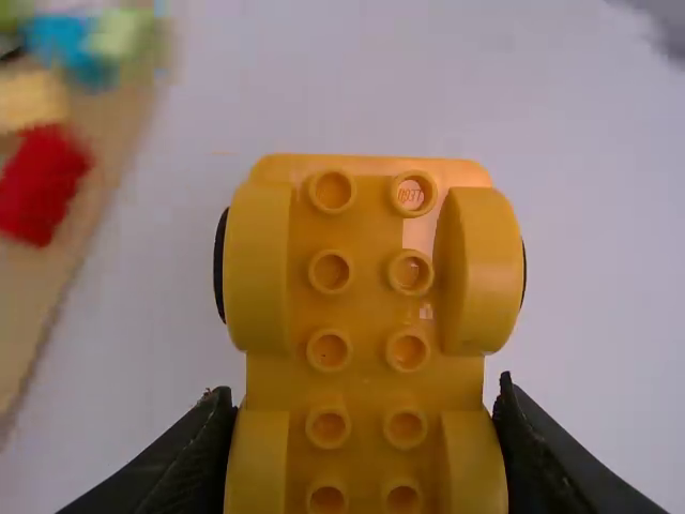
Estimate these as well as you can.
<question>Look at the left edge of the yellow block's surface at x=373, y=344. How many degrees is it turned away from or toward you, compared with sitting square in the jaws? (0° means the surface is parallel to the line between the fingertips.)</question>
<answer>Toward me by 3°.</answer>
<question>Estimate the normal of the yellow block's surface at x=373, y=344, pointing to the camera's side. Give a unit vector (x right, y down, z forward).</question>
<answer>x=0.03, y=0.01, z=-1.00</answer>
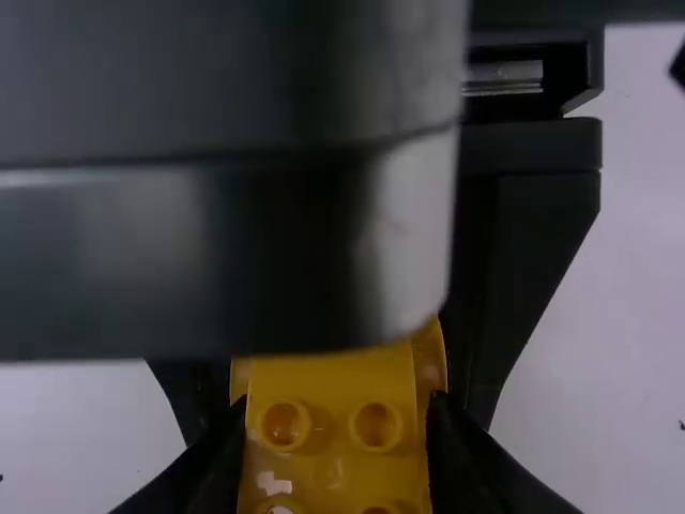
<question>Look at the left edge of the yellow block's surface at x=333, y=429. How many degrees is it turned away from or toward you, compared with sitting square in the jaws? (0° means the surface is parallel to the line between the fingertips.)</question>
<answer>Away from me by 2°.</answer>
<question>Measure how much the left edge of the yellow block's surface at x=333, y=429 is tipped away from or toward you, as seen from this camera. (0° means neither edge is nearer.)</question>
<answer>Away from me by 4°.</answer>
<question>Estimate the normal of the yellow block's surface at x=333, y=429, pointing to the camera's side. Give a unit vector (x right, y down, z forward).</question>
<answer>x=-0.05, y=-0.36, z=-0.93</answer>
